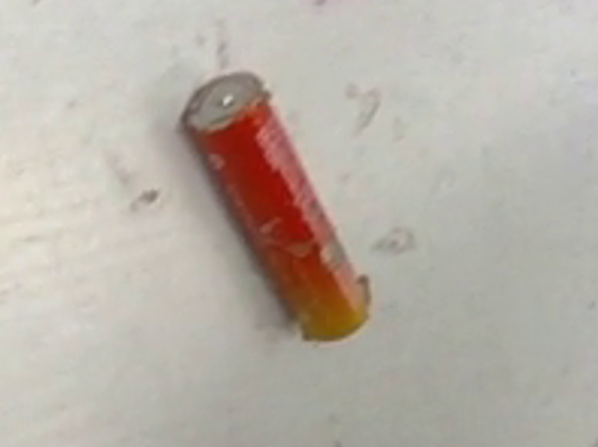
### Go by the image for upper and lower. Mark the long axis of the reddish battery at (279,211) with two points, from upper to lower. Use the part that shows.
(212,80) and (343,338)

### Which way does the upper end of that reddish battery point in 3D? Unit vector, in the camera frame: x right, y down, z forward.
(-0.37, -0.71, -0.60)

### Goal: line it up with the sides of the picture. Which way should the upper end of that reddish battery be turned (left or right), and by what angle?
turn it 27° right

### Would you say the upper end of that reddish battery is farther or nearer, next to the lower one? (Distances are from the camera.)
nearer

